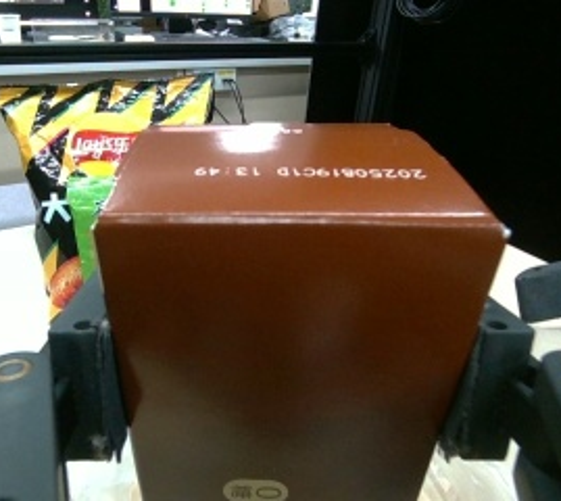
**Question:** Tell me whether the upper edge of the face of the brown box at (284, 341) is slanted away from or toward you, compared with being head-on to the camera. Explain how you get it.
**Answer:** Normal (right, down, forward): (0.07, 0.49, -0.87)
Result: Toward

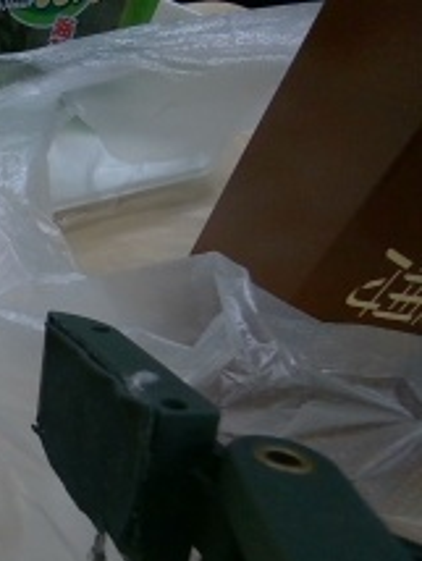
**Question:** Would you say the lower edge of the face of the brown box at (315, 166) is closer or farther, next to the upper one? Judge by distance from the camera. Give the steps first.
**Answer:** Normal (right, down, forward): (-0.87, -0.08, -0.49)
Result: Closer

